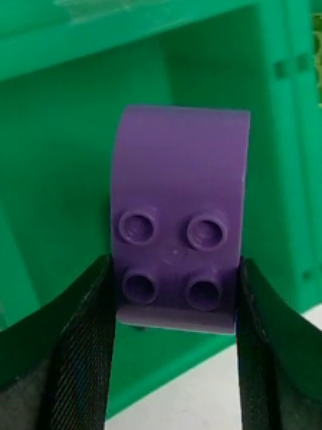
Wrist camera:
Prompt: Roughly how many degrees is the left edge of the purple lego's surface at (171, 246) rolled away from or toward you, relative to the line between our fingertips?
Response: away from me by 4 deg

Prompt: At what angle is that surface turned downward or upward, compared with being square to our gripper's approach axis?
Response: upward by 33 deg

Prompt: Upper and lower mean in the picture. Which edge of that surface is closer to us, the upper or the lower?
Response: the upper edge

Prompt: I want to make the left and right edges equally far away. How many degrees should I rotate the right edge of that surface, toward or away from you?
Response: turn it away from me by 8 deg

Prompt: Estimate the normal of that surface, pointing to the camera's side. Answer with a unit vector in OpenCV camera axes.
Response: [-0.15, 0.33, -0.93]

